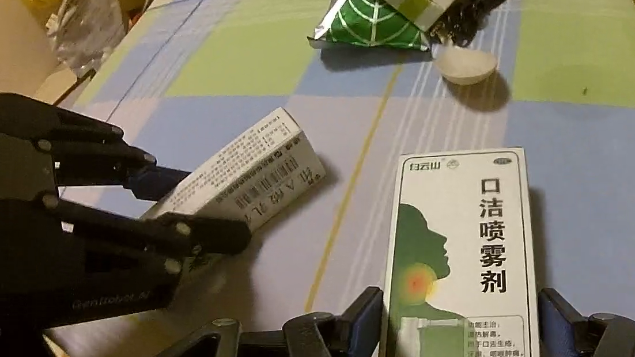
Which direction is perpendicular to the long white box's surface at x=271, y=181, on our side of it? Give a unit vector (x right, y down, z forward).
(0.51, 0.54, -0.68)
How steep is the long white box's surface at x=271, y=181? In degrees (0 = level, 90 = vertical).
90 degrees
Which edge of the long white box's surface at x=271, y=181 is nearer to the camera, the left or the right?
Left
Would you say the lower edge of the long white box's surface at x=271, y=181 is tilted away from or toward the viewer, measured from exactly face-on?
Away
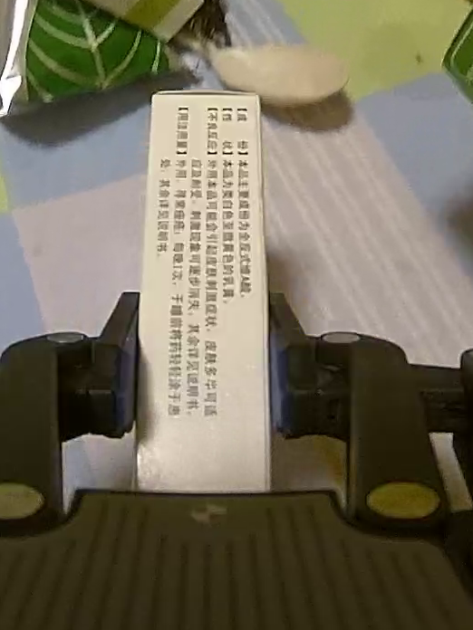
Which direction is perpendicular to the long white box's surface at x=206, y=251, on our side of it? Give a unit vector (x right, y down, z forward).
(0.04, -0.30, -0.95)
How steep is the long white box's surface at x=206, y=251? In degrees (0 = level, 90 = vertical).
4 degrees
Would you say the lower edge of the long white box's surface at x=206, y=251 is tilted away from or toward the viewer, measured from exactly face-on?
Toward
